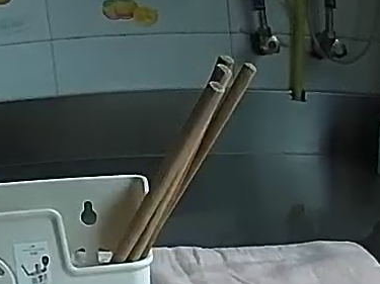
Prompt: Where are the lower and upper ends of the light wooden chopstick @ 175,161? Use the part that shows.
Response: 115,262 and 232,59

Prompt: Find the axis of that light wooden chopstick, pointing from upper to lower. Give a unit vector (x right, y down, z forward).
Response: [-0.44, 0.74, 0.51]

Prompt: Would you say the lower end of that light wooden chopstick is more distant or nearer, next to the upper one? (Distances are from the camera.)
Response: more distant

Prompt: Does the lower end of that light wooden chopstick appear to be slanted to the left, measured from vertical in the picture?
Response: yep

